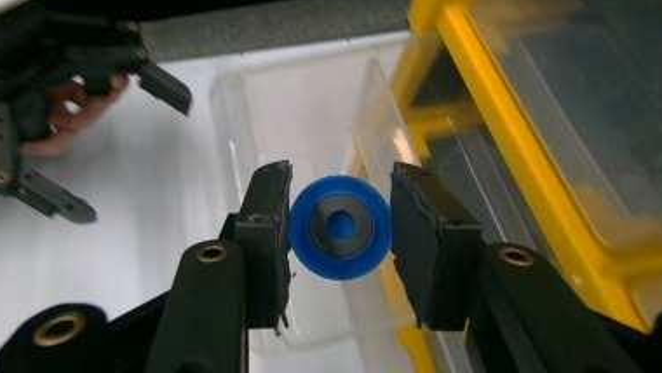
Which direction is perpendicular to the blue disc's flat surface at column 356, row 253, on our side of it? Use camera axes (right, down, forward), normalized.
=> [0.03, -0.16, -0.99]
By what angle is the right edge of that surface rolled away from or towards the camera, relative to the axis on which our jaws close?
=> Towards by 3°.
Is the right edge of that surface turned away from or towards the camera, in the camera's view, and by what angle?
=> Away by 5°.
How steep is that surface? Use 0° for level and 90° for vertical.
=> 14°.
